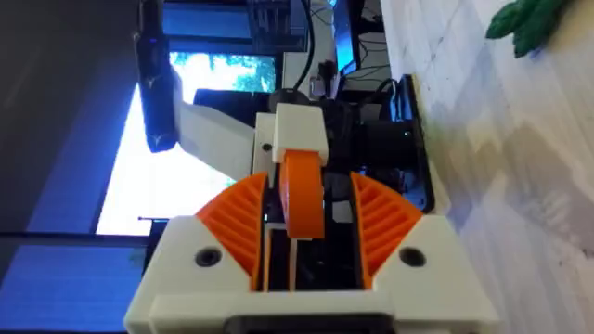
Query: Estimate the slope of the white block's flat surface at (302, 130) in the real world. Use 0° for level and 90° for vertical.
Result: 89 deg
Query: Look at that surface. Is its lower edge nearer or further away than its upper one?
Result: nearer
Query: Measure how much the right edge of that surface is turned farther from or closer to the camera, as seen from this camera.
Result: 6 deg farther from the camera
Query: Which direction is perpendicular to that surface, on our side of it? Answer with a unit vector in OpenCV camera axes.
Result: x=0.05, y=-0.75, z=-0.66
